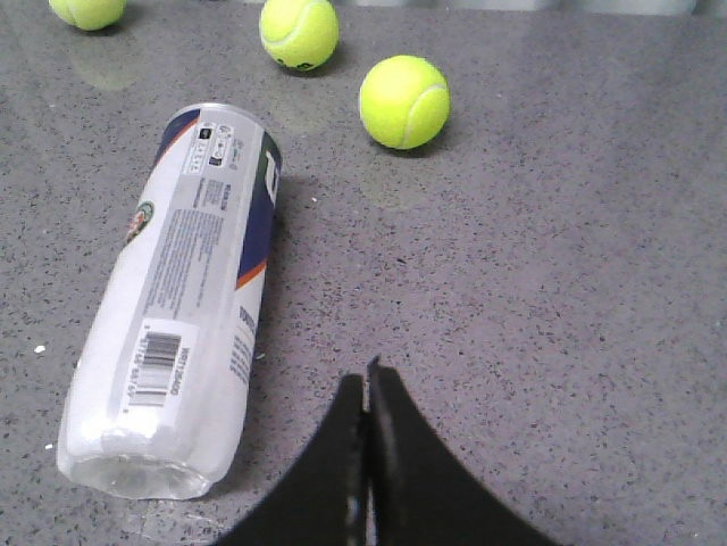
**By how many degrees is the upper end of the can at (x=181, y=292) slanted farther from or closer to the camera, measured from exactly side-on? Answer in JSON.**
{"direction": "farther", "degrees": 37}

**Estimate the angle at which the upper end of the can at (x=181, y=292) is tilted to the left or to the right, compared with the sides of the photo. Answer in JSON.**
{"direction": "right", "degrees": 14}

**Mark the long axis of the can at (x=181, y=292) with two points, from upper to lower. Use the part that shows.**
(x=228, y=104) and (x=129, y=498)

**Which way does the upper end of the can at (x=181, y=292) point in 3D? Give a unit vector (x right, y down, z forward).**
[0.01, -0.80, 0.59]

